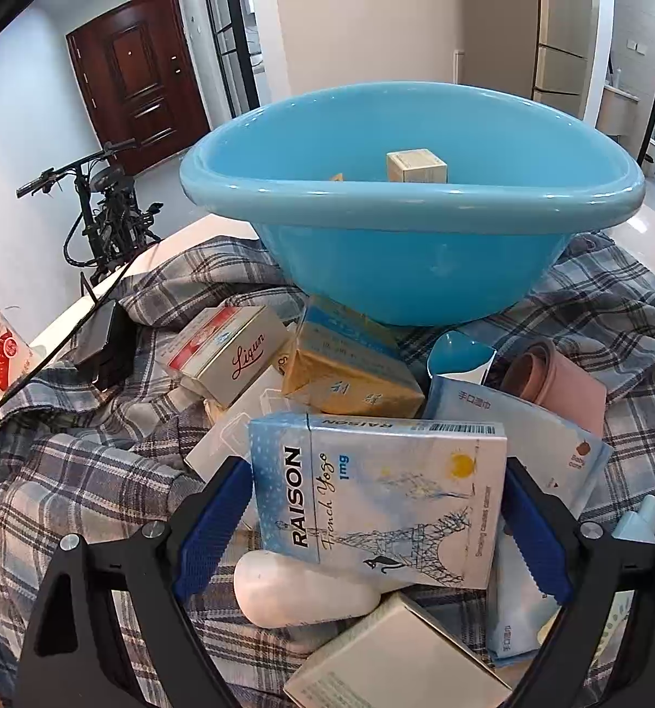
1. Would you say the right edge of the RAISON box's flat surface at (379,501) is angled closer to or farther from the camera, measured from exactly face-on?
closer to the camera
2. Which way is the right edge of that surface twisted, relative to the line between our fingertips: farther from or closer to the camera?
closer to the camera
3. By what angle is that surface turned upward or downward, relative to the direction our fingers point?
upward by 12 degrees
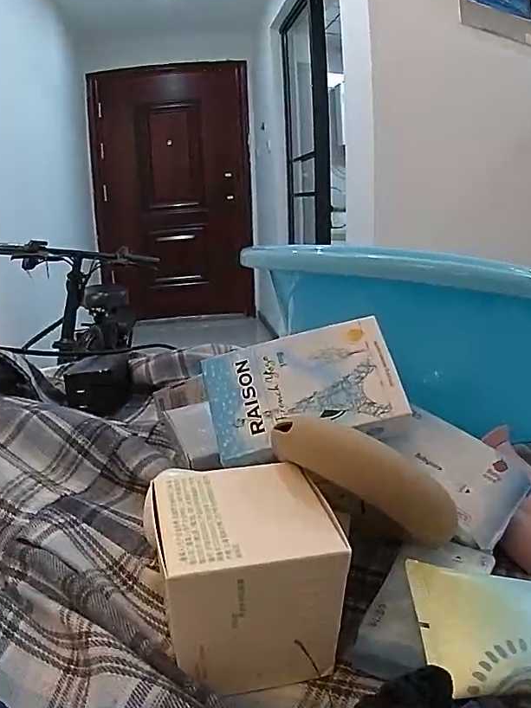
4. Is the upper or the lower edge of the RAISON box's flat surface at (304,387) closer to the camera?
the lower edge
